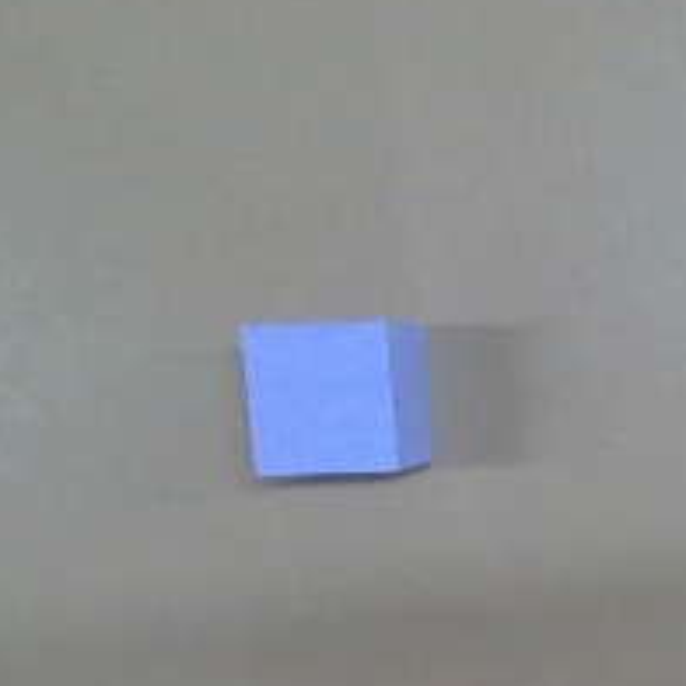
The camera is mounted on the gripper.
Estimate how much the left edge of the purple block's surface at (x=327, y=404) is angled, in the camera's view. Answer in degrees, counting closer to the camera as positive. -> -17
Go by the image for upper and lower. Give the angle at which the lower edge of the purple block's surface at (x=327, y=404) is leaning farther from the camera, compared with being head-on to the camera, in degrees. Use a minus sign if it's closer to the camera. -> 6
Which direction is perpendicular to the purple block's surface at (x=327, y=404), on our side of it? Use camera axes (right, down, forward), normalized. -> (-0.28, 0.05, -0.96)
